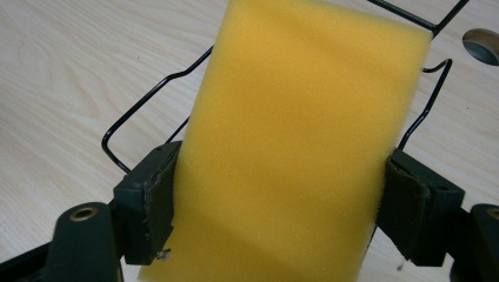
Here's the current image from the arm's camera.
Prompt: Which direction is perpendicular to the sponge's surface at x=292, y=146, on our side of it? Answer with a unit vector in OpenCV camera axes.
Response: x=-0.05, y=0.05, z=-1.00

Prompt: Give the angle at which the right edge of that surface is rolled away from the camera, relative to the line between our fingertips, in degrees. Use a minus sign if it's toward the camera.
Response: -3

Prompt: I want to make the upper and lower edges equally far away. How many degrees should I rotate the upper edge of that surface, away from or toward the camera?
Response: Turn it away from the camera by 4°.

